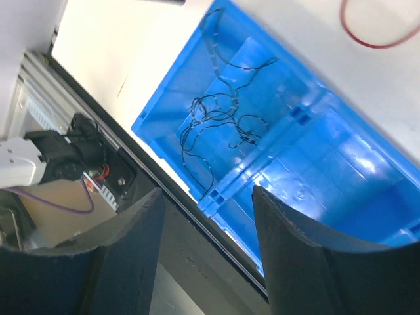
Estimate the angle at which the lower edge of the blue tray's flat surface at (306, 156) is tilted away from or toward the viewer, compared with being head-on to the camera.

10 degrees away

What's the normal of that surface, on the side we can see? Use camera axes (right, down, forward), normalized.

[-0.43, 0.19, -0.88]

